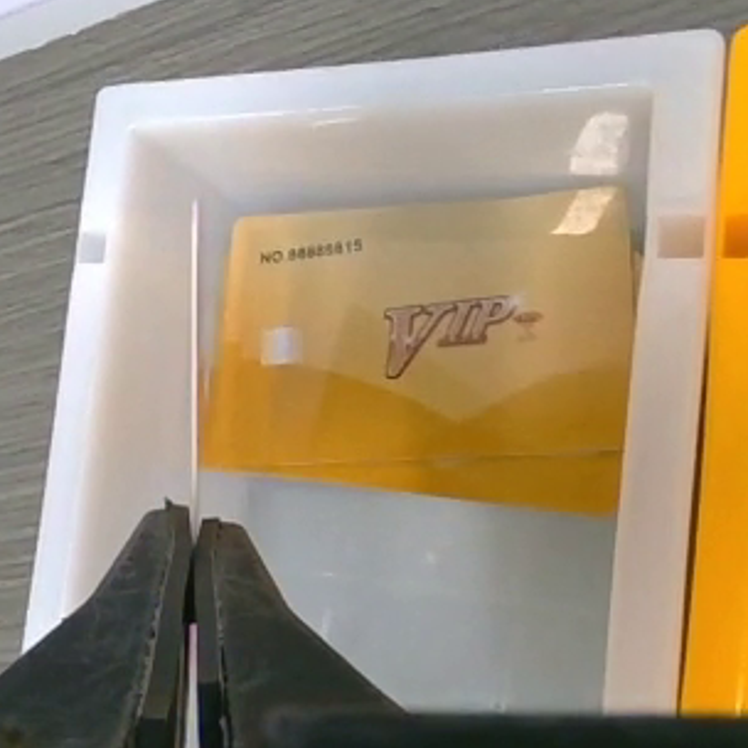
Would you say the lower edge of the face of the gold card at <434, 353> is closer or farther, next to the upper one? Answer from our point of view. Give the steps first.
Normal (right, down, forward): [-0.31, -0.14, -0.94]
Result: Closer.
